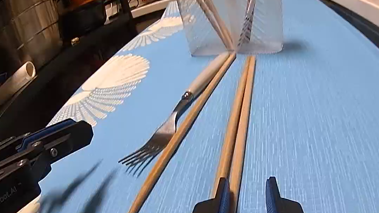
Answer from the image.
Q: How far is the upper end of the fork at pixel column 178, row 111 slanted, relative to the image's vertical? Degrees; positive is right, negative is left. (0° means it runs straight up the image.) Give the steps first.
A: Ends: upper column 226, row 51; lower column 135, row 174
Result: 37
